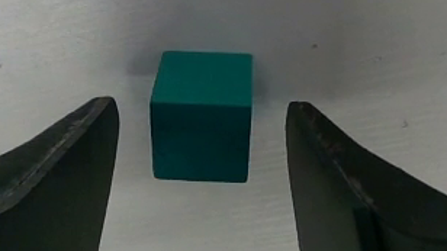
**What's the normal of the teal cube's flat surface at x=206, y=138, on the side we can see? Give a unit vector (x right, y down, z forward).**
x=-0.03, y=0.61, z=-0.79

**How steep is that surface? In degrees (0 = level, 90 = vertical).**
0°

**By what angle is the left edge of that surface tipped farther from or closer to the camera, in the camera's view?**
4° farther

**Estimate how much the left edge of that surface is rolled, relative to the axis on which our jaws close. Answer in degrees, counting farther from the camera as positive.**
2

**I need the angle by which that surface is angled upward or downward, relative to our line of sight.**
39° down

